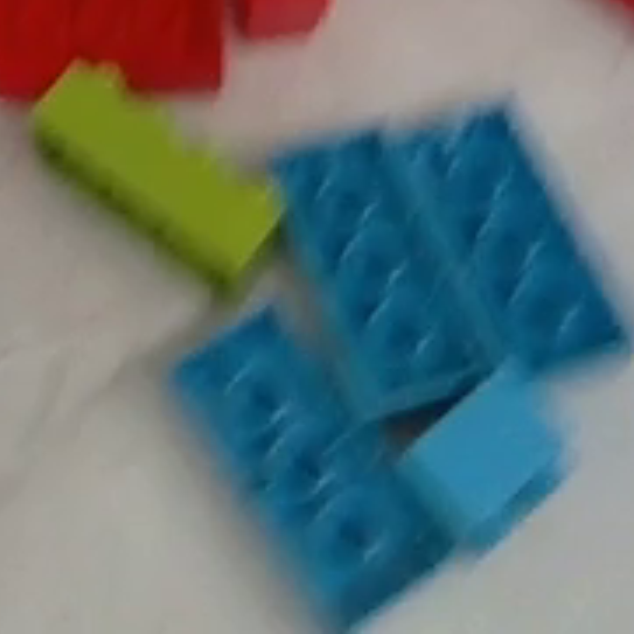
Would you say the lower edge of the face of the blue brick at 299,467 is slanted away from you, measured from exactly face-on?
No
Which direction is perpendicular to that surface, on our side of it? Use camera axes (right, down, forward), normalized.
(0.06, -0.28, -0.96)
